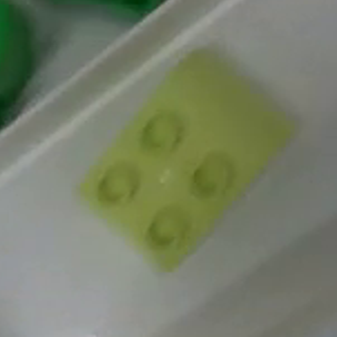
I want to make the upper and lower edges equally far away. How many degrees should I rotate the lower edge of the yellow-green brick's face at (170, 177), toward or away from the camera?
Turn it 2° away from the camera

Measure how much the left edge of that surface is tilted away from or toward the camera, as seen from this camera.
1° away from the camera

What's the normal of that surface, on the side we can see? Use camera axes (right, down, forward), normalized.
x=-0.02, y=-0.04, z=-1.00

